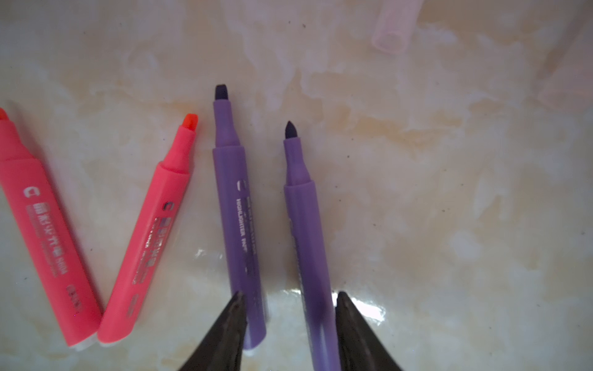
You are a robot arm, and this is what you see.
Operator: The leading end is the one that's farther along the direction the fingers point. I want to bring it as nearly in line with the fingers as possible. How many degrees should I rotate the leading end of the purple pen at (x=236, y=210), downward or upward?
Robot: Turn it down by 69°.
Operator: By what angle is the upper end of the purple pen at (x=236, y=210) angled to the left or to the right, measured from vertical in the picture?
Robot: Left by 8°.
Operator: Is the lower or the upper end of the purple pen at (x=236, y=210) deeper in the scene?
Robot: Lower.
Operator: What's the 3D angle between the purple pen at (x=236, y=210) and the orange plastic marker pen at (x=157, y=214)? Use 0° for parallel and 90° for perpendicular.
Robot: 32°.
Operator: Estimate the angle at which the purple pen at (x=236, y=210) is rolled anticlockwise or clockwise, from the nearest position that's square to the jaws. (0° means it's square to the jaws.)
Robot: Anticlockwise by 8°.
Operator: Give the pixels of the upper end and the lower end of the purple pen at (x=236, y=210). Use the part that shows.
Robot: (x=218, y=84) and (x=255, y=347)
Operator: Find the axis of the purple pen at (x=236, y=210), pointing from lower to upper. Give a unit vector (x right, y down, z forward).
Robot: (-0.12, -0.99, -0.10)
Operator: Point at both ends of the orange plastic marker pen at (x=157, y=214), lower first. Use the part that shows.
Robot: (x=110, y=345) and (x=193, y=113)
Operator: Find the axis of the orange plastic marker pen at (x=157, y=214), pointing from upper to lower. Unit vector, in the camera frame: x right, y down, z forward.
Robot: (-0.42, 0.90, 0.10)
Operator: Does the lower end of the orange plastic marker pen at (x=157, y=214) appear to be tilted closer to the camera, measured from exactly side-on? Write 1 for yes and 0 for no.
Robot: 0
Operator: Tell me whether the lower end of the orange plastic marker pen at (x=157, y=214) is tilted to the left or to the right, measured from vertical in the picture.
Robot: Left.
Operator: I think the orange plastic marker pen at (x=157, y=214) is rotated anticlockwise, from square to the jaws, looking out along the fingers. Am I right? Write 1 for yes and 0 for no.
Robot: 0
